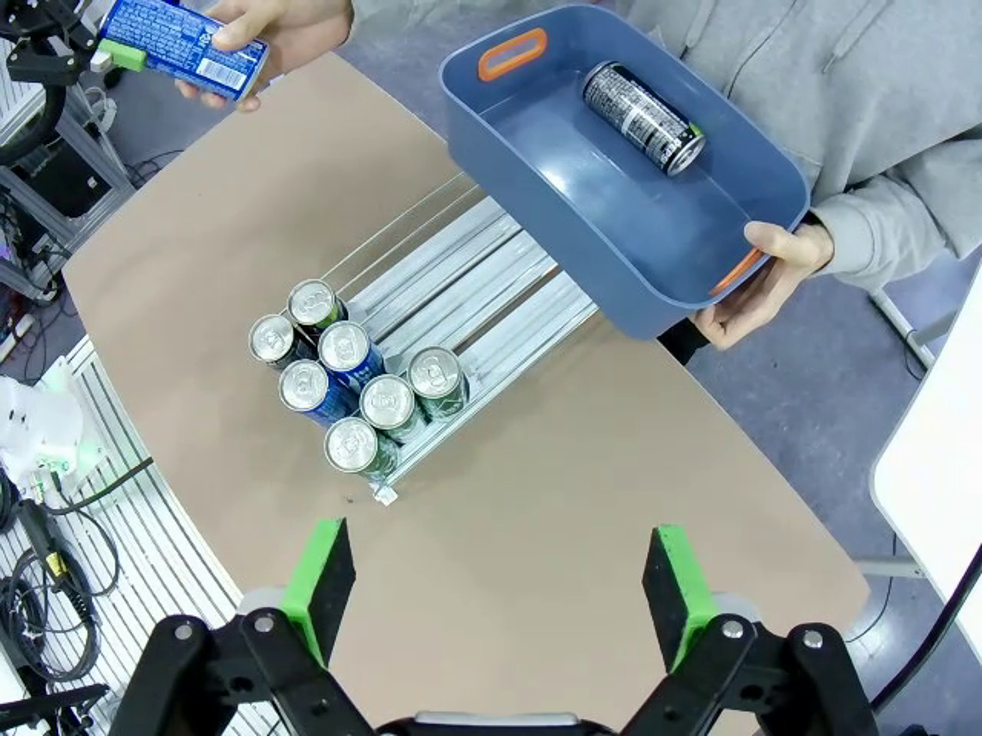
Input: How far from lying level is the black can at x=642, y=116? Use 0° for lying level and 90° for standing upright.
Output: 1 deg
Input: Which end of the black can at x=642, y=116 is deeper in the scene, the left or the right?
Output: left
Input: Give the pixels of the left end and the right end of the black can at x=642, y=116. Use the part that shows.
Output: x=591, y=71 and x=691, y=163
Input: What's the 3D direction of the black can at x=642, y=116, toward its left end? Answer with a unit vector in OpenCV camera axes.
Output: x=-0.61, y=-0.77, z=0.19
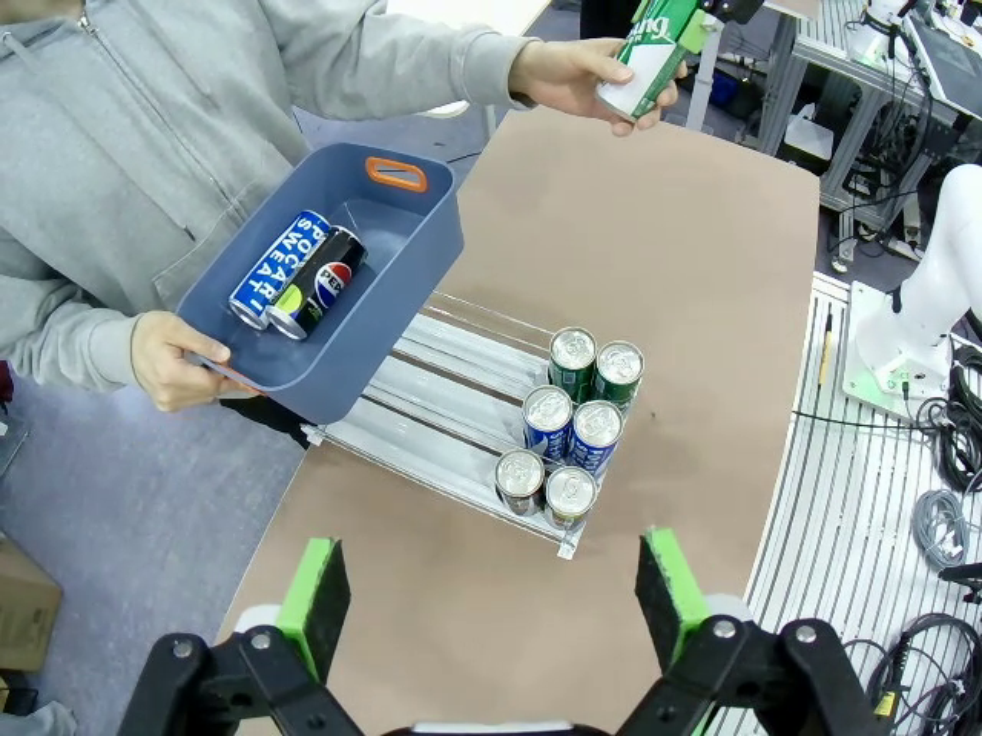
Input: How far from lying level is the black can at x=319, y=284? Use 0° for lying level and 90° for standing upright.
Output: 1 deg
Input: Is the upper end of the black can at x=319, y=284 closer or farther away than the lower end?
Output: farther away
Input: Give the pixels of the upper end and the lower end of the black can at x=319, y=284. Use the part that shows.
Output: x=356, y=237 and x=283, y=333
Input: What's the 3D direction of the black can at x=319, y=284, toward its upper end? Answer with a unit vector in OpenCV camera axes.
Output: x=0.47, y=-0.80, z=0.36
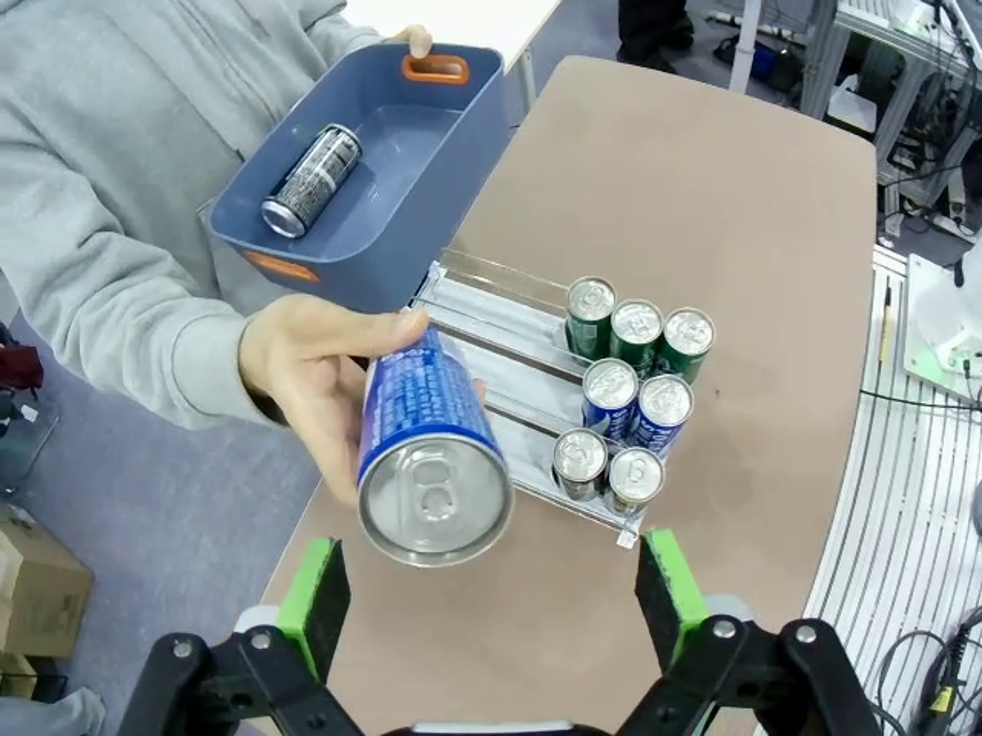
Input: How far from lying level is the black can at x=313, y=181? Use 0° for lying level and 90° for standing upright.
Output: 1 deg
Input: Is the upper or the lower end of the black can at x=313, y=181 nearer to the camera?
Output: lower
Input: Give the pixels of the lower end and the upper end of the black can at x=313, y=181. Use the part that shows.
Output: x=276, y=233 and x=351, y=131
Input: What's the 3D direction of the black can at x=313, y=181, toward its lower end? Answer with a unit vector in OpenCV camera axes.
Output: x=-0.43, y=0.86, z=-0.28
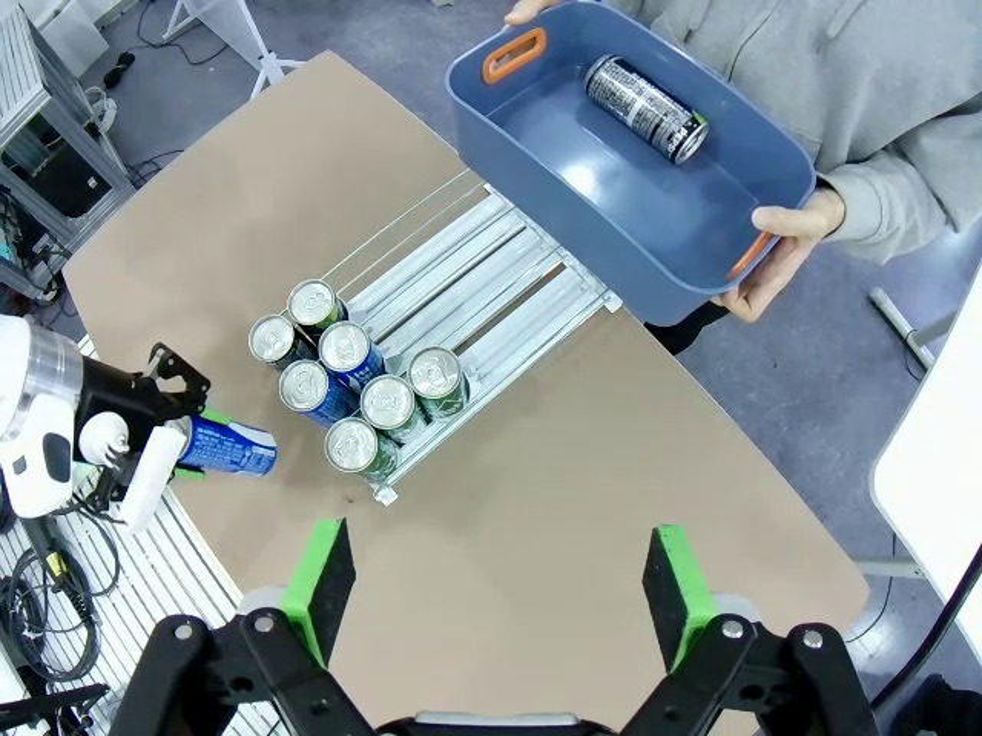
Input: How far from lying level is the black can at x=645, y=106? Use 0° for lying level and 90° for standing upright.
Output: 1 deg
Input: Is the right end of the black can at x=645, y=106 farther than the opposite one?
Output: nope
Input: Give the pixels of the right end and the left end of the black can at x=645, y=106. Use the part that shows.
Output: x=698, y=147 and x=590, y=68
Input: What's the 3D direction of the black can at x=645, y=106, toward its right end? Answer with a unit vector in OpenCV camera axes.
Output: x=0.68, y=0.70, z=-0.22
